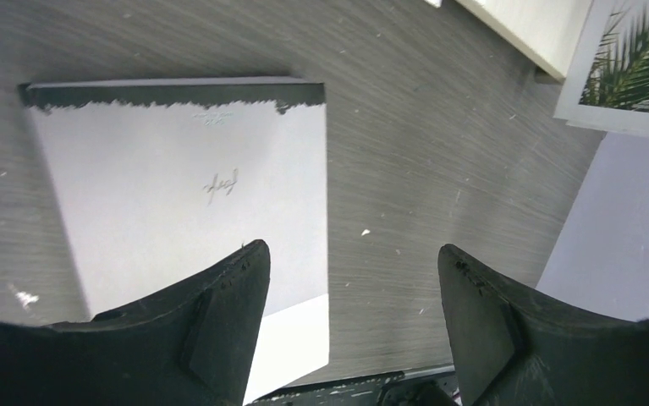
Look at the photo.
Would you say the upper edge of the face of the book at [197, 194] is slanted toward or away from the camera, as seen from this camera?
toward
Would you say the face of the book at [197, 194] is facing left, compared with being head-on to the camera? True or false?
false
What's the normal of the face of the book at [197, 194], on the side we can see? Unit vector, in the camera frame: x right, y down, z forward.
x=0.52, y=0.29, z=-0.80
